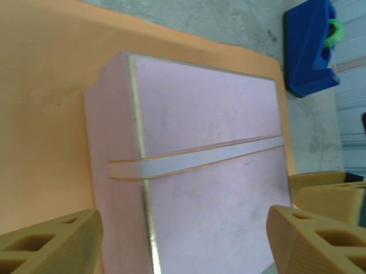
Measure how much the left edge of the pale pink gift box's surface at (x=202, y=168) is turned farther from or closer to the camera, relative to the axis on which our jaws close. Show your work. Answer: Normal (right, down, forward): (0.65, -0.09, -0.76)
Line between the fingertips: (1.00, 0.01, 0.00)
Result: 40° closer
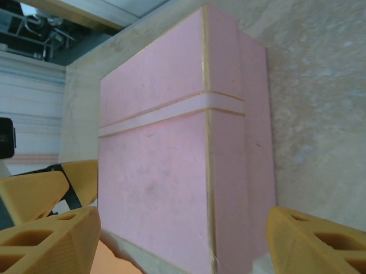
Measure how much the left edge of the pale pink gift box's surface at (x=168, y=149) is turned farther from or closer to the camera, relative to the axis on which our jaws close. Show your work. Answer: Normal (right, down, forward): (-0.74, -0.06, -0.67)
Line between the fingertips: (1.00, 0.00, -0.01)
Result: 47° farther
